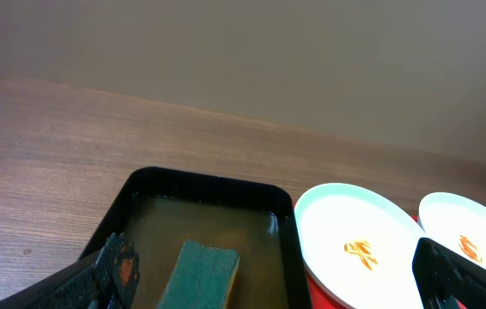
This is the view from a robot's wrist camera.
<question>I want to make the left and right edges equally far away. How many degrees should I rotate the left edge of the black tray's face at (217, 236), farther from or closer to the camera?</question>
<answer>turn it 9 degrees farther from the camera</answer>
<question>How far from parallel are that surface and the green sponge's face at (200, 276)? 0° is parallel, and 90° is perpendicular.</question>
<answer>3 degrees</answer>
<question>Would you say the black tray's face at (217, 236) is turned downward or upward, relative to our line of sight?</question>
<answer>up</answer>
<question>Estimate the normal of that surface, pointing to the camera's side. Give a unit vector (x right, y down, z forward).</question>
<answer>(0.18, -0.84, -0.52)</answer>
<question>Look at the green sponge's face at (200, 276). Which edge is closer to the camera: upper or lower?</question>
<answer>lower</answer>
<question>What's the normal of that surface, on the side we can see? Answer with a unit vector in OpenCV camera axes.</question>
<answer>(0.13, -0.84, -0.53)</answer>
